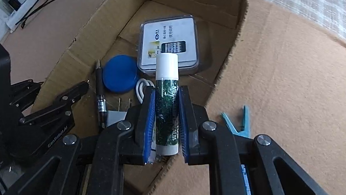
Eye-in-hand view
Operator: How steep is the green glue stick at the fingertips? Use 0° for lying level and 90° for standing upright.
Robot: 15 deg
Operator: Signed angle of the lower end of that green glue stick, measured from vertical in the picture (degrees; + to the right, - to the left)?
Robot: 1
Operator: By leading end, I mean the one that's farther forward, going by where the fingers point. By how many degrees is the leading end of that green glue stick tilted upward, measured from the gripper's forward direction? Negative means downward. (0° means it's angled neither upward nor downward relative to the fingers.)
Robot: 61
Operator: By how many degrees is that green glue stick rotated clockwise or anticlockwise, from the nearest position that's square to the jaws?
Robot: anticlockwise by 1 deg
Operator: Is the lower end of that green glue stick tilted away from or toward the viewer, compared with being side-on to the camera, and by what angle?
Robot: away from the viewer by 5 deg
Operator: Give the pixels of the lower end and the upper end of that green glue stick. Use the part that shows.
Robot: (167, 155) and (166, 53)
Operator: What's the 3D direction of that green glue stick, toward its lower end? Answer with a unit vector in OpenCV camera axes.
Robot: x=0.02, y=1.00, z=0.05
